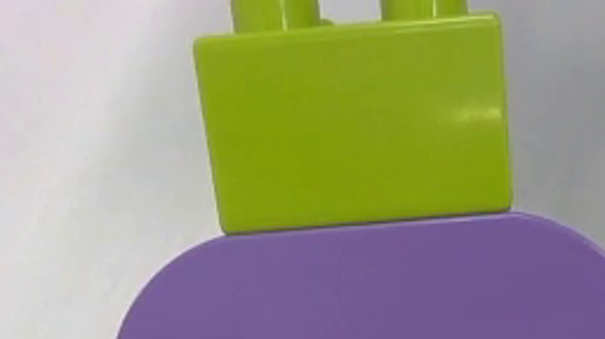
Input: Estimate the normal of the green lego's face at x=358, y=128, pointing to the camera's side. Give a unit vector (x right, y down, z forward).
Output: [-0.10, -0.05, -0.99]
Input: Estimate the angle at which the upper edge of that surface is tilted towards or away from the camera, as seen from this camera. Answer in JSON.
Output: {"direction": "away", "degrees": 5}
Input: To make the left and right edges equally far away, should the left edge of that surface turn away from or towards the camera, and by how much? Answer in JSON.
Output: {"turn": "towards", "degrees": 2}
